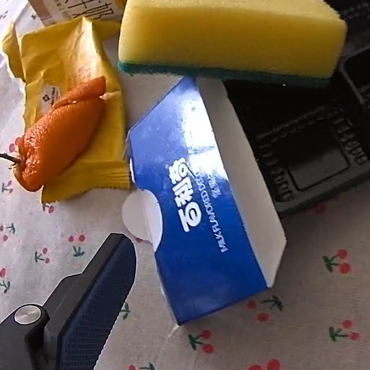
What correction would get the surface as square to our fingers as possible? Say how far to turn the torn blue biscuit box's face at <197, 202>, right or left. turn it 39 deg right
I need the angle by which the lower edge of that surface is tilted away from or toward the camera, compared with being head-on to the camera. 3 deg toward the camera
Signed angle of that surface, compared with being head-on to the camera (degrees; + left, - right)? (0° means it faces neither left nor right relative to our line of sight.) 45
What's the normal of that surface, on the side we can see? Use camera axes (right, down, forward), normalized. (-0.73, -0.07, -0.68)
